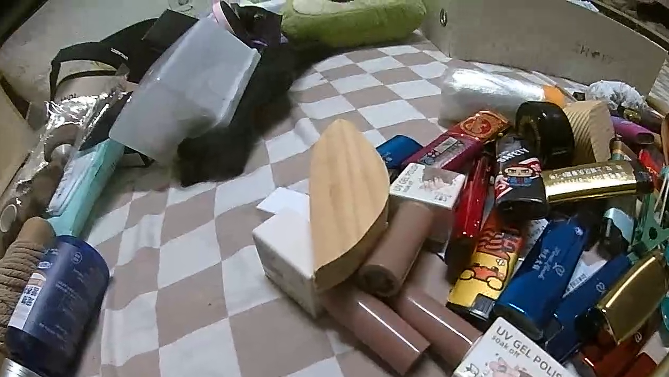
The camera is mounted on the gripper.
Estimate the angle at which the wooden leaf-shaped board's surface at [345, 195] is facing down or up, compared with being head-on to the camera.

up by 47 degrees

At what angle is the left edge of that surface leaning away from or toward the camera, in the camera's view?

away by 3 degrees

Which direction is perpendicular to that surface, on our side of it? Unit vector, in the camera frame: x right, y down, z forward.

(-0.07, -0.75, -0.66)

